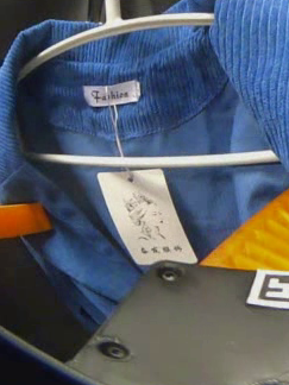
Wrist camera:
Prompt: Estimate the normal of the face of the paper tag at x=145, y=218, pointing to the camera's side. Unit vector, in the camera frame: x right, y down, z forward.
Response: x=-0.46, y=0.12, z=-0.88

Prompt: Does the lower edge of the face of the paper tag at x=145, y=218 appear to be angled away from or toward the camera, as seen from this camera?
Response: away

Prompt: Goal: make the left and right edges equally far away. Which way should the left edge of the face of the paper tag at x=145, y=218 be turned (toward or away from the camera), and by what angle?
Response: turn it 28° toward the camera

